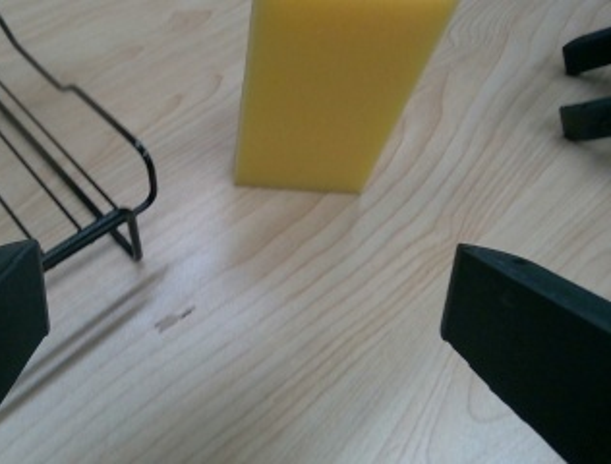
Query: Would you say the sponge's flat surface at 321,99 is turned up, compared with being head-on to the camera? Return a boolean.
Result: false
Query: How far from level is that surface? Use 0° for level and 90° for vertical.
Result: 88 degrees
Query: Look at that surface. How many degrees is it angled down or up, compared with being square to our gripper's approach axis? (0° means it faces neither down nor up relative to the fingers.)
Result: down by 39 degrees
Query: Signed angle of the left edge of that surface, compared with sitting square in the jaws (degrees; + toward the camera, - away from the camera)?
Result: -4
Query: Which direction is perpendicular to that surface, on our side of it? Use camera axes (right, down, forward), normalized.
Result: x=0.06, y=0.83, z=-0.56
